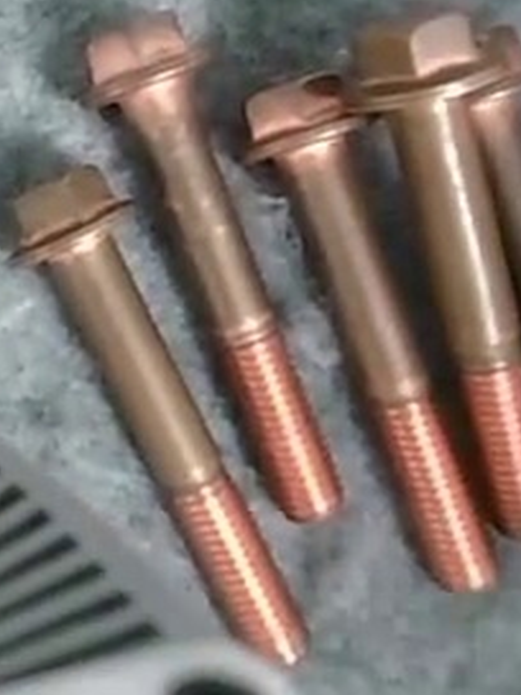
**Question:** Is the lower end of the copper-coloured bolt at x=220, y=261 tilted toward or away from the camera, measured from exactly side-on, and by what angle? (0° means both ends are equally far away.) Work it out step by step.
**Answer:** Ends: lower x=317, y=519; upper x=130, y=23
Axis, upper to lower (right, down, forward): (0.31, 0.93, 0.19)
Result: 7 degrees away

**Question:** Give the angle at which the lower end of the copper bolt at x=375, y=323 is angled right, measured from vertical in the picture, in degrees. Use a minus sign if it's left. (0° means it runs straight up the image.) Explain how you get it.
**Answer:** Ends: lower x=466, y=592; upper x=292, y=80
Result: 19

